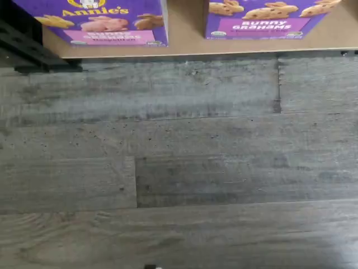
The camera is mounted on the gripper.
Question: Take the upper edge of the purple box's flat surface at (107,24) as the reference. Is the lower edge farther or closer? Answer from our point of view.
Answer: Farther

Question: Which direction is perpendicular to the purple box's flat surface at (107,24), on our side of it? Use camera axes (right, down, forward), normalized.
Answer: x=0.02, y=1.00, z=0.00

